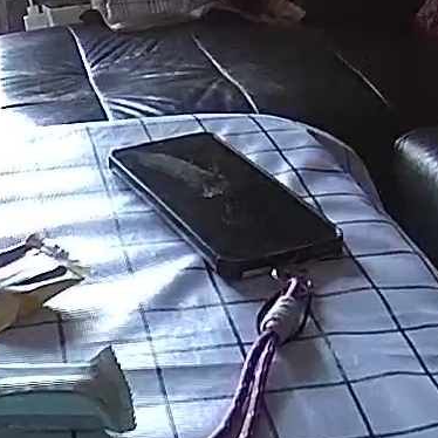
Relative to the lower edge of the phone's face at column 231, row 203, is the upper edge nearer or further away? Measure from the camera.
further away
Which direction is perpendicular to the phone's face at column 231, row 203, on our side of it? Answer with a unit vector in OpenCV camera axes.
[-0.03, -0.88, -0.48]
